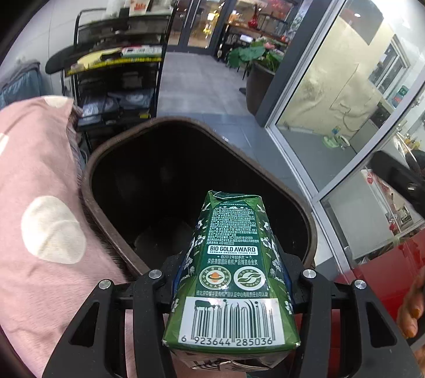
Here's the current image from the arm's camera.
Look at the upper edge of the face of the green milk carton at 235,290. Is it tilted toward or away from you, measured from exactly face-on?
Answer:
away from me
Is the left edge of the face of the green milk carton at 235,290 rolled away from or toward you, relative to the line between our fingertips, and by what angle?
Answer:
toward me by 1°
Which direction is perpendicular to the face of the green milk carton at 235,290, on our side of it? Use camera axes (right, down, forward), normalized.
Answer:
(-0.03, -0.90, -0.44)
